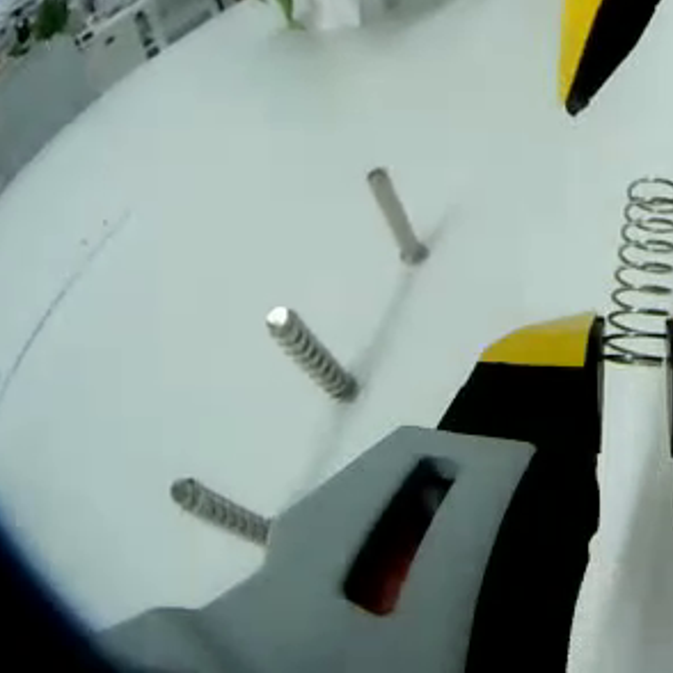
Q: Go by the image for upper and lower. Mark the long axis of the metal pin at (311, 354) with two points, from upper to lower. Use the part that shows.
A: (272, 310) and (352, 396)
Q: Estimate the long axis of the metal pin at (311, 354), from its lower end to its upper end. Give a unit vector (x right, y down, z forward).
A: (-0.46, -0.54, -0.70)
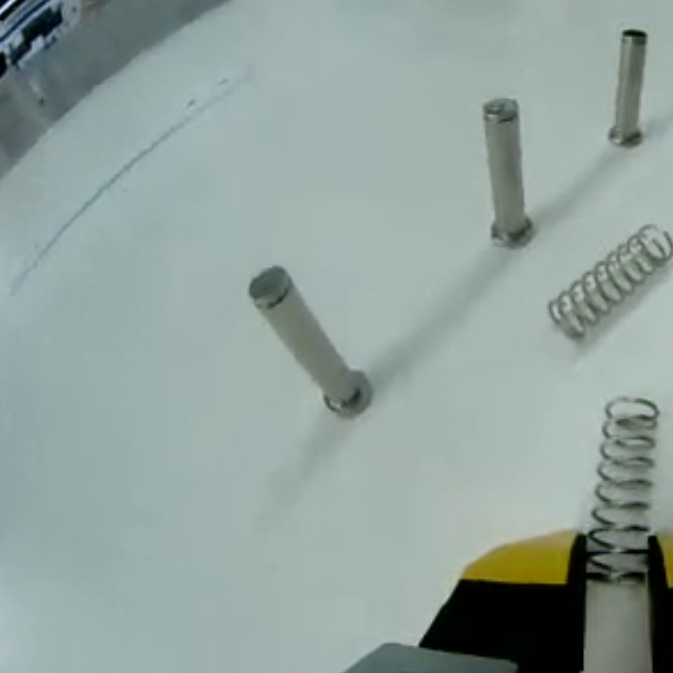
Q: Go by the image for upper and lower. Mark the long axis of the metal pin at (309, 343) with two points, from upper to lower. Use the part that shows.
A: (260, 273) and (362, 411)
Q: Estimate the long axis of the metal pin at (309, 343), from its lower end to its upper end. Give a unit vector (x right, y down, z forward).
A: (-0.37, -0.54, -0.76)
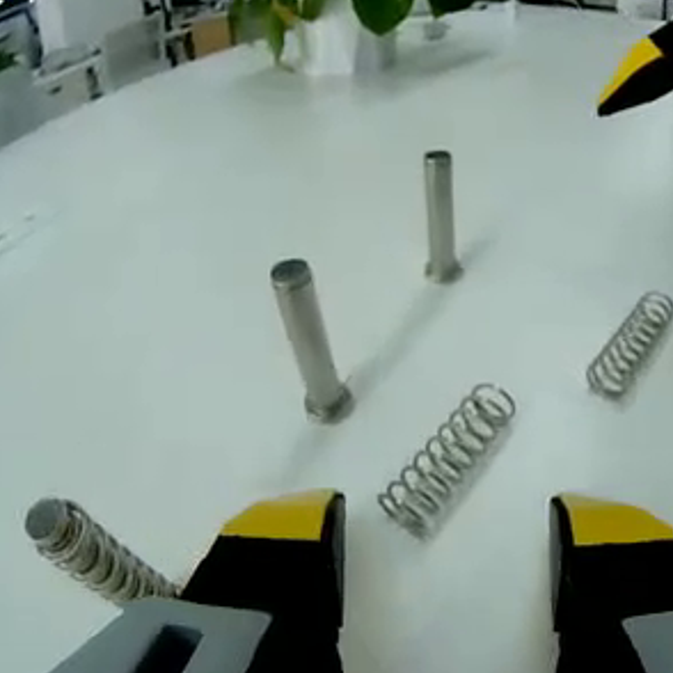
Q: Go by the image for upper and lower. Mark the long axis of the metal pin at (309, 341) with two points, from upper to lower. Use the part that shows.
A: (285, 260) and (336, 421)
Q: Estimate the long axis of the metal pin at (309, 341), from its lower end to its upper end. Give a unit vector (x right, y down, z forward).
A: (-0.19, -0.72, -0.67)
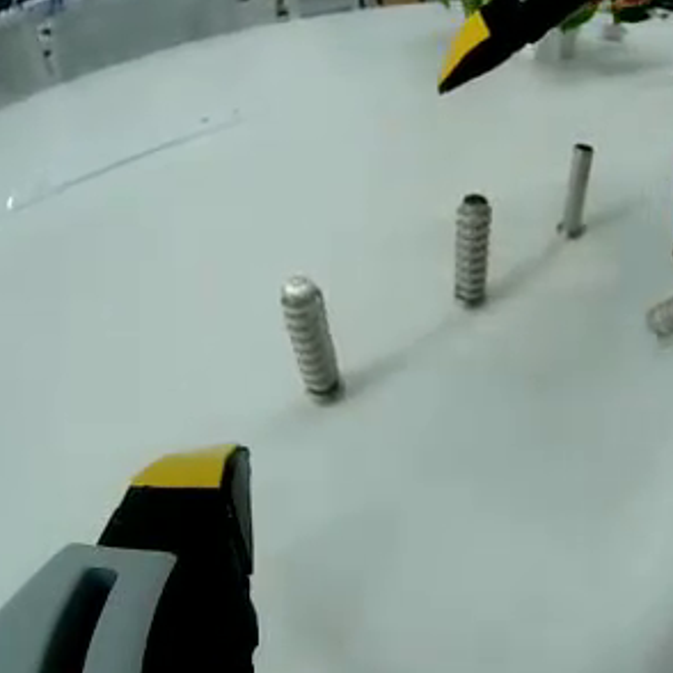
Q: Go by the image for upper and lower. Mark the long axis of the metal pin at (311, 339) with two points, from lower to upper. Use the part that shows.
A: (328, 401) and (296, 277)
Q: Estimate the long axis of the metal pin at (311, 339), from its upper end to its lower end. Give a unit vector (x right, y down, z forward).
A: (0.14, 0.69, 0.71)
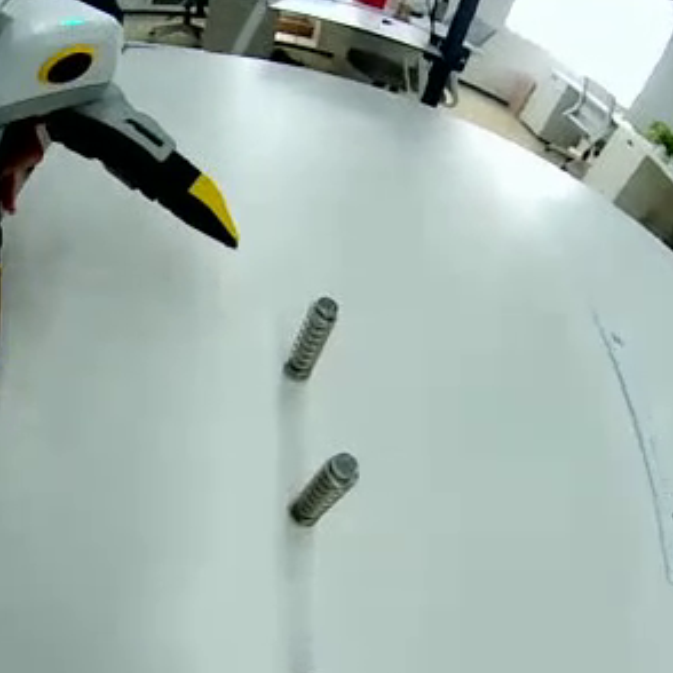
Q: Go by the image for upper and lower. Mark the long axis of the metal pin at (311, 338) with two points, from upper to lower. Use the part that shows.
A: (330, 298) and (292, 379)
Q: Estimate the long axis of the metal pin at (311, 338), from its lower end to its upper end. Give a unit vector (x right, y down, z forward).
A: (0.34, -0.62, -0.71)
